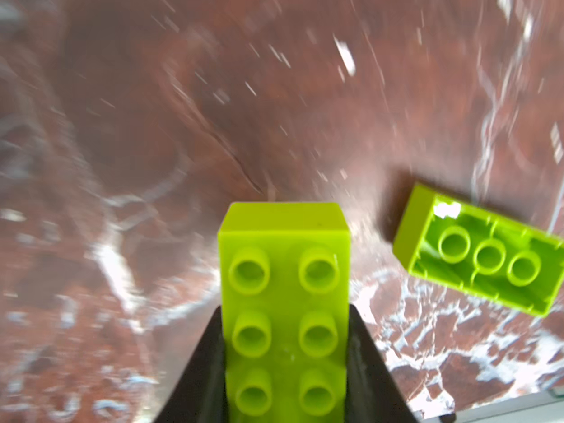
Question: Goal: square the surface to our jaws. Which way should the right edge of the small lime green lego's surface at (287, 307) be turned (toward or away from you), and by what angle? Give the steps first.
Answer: Normal (right, down, forward): (0.03, 0.36, -0.93)
Line between the fingertips: (1.00, 0.00, -0.01)
Result: Turn it toward me by 2°

